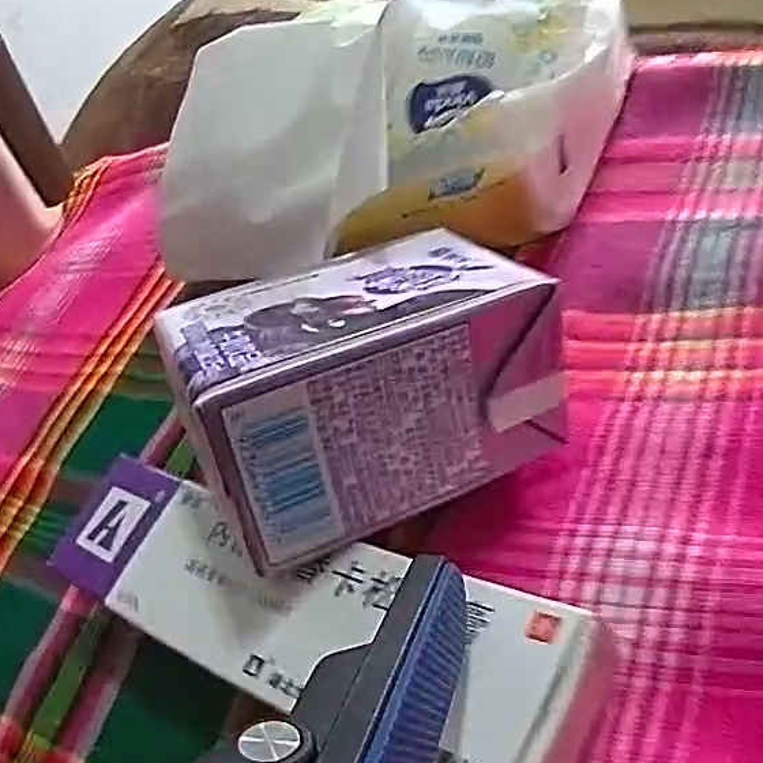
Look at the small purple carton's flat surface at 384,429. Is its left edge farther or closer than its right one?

Closer.

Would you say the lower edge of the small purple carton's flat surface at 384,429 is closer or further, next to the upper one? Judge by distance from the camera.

Further.

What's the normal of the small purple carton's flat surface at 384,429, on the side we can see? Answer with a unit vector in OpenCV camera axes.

(0.40, 0.34, -0.85)

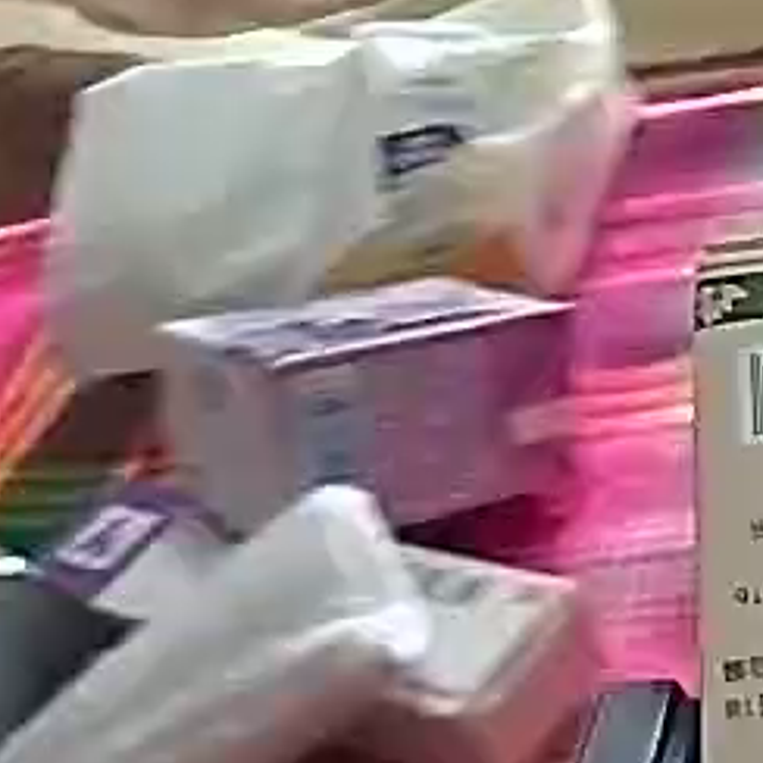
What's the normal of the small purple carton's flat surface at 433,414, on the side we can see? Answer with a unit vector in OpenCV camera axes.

(0.53, 0.11, -0.84)

